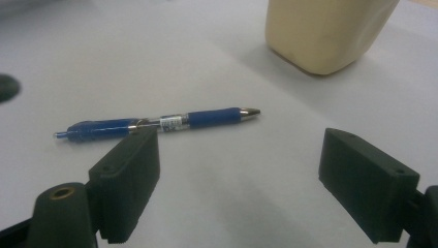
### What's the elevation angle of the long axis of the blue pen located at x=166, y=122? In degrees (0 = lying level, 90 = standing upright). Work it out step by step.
Ends: left x=54, y=134; right x=259, y=112
Axis, right to left (right, down, forward): [-0.99, 0.11, -0.09]
Up: [0.00, -0.62, -0.79]
Result: 0°

